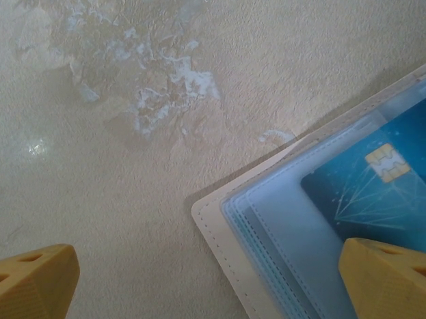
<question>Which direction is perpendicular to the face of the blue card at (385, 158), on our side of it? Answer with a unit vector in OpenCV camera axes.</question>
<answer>[-0.32, -0.21, -0.92]</answer>
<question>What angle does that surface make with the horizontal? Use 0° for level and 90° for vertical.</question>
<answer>13°</answer>
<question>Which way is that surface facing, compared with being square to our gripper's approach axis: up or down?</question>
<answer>up</answer>
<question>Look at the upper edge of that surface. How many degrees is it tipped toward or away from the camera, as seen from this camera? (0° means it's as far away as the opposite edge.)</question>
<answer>13° away</answer>
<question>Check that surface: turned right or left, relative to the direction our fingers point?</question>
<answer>left</answer>
